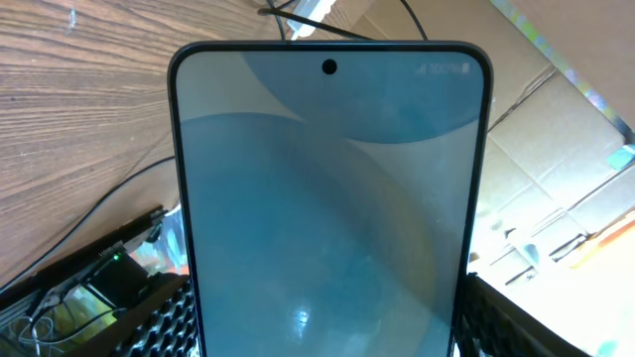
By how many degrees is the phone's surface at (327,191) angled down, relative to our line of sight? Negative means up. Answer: 18
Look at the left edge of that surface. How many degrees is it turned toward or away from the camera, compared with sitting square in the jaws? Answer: Away by 1 deg.
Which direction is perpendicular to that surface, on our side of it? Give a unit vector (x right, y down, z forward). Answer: (-0.02, 0.27, -0.96)
